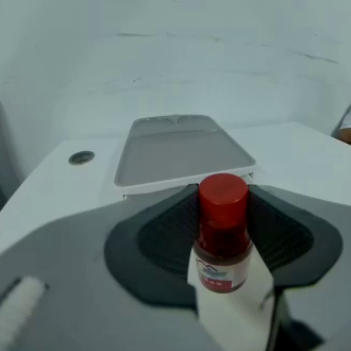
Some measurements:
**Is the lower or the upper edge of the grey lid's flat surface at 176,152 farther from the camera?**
upper

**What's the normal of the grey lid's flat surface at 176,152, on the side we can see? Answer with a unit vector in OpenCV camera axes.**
[-0.08, -0.78, -0.62]

